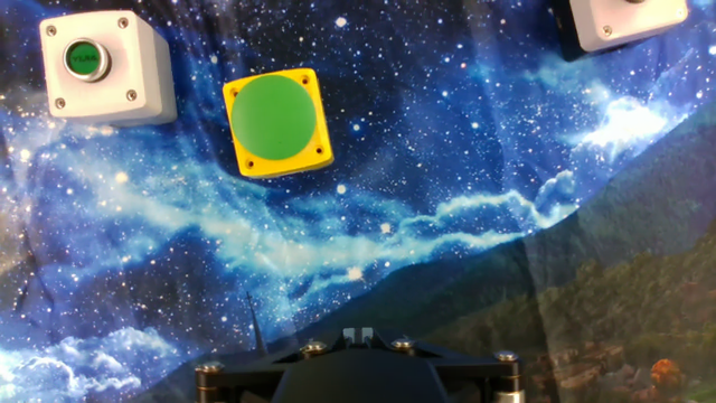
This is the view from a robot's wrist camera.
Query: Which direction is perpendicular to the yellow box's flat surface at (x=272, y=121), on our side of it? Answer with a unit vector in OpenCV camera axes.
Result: (0.02, -0.01, -1.00)
